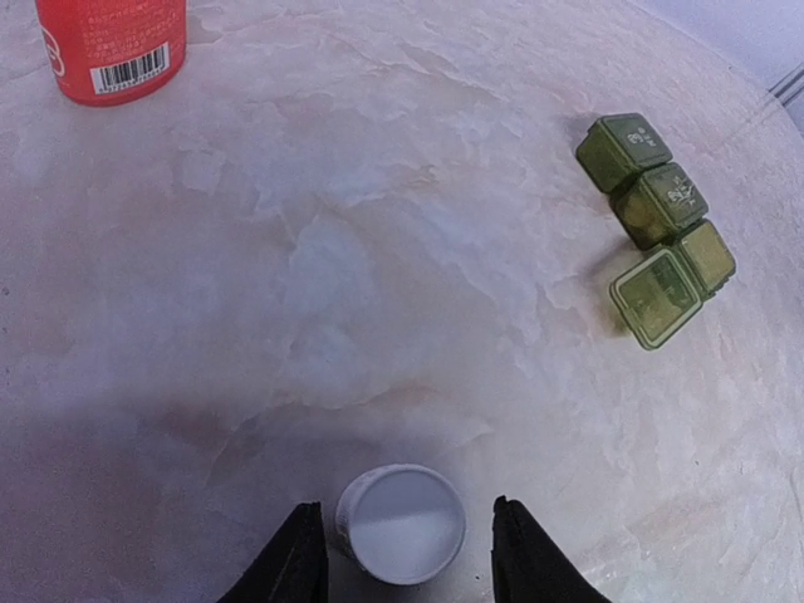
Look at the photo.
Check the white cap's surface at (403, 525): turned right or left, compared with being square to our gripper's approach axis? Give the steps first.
Normal (right, down, forward): [0.19, -0.31, -0.93]
Fingers: [0.00, -0.44, 0.90]
Result: right
